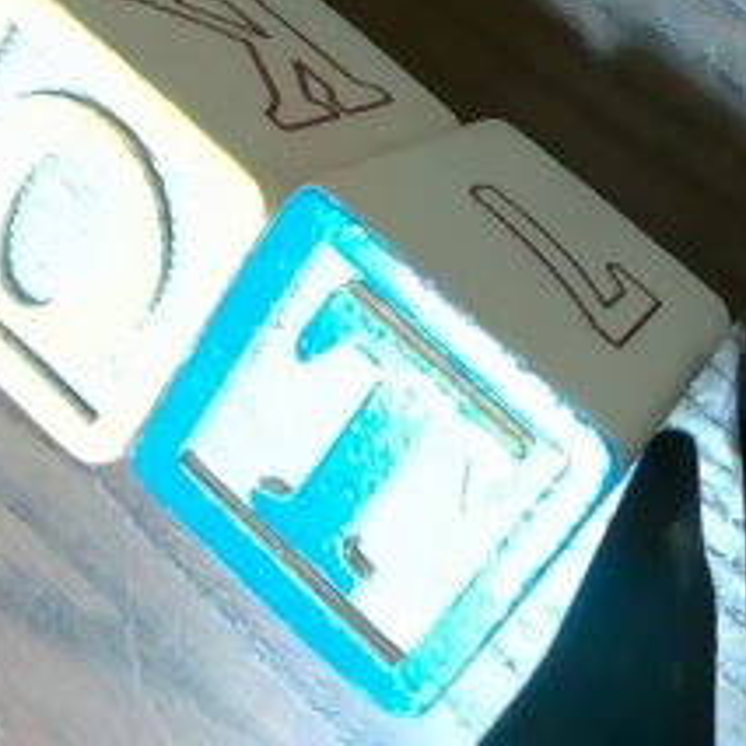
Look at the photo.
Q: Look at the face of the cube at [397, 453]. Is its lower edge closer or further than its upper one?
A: further
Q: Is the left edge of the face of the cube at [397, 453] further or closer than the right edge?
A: further
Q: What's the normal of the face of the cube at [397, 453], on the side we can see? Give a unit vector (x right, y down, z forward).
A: (-0.48, 0.30, -0.83)
